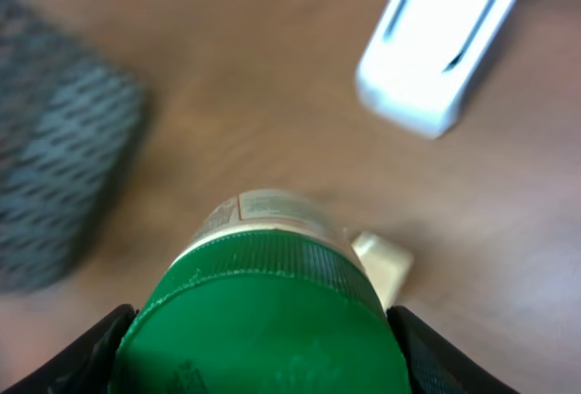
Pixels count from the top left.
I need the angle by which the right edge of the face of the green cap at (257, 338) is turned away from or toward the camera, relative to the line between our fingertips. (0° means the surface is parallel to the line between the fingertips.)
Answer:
toward the camera by 1°
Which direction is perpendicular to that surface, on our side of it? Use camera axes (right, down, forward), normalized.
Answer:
(0.03, 0.06, -1.00)
